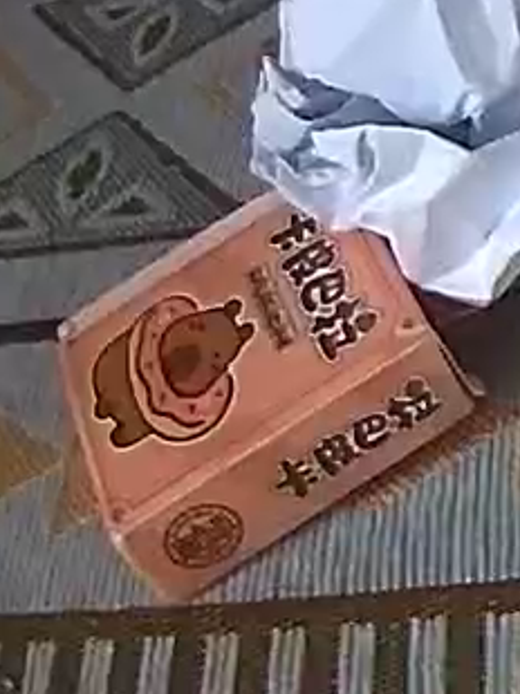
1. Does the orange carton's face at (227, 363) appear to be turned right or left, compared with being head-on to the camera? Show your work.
Normal (right, down, forward): (-0.44, -0.60, -0.67)
Result: left
